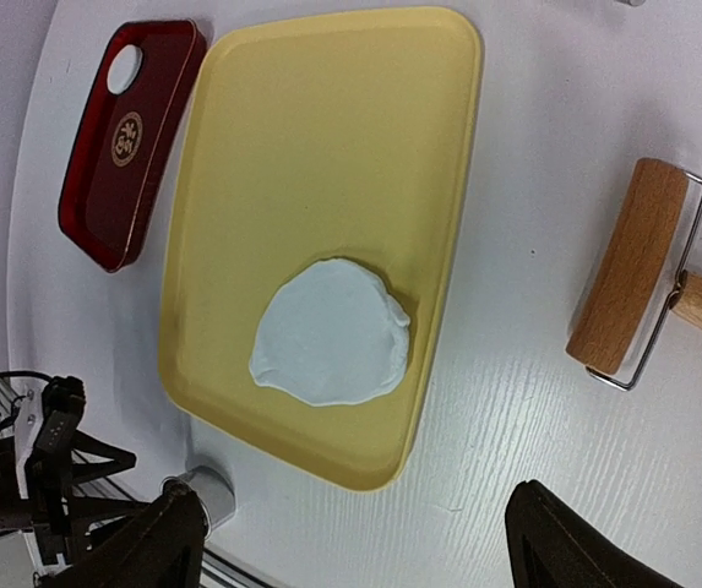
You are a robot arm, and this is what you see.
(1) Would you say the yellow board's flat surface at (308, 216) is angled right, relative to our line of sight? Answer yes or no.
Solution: No
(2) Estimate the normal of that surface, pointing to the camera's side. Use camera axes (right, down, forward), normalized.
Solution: x=-0.45, y=0.05, z=-0.89
